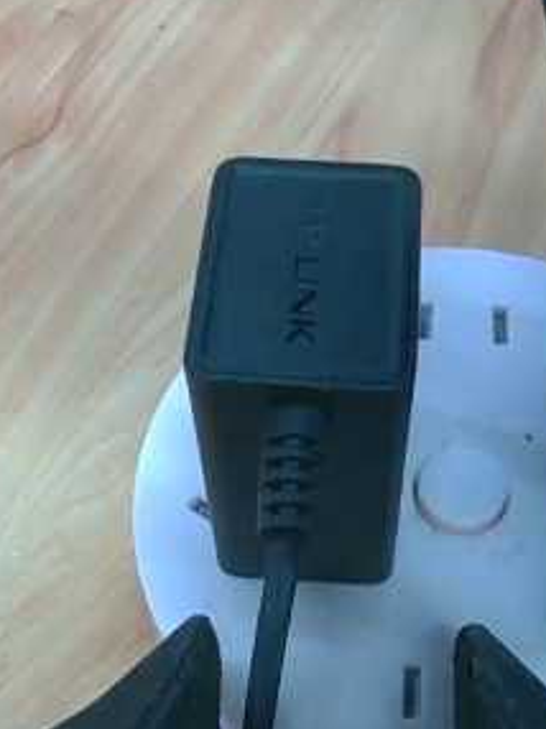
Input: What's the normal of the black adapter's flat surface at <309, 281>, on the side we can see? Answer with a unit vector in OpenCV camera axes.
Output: (-0.07, -0.55, -0.83)
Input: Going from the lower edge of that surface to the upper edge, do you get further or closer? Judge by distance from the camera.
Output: further
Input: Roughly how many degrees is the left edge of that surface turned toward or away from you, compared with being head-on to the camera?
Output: away by 3 degrees
